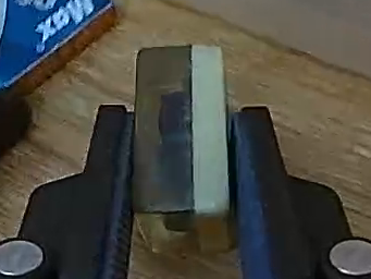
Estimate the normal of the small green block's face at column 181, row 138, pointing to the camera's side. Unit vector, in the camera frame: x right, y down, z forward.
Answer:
(-0.16, -0.47, -0.87)
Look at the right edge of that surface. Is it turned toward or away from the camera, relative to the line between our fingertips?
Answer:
toward the camera
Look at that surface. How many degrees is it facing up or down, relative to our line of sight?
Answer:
up by 28 degrees
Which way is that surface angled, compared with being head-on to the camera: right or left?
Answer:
left
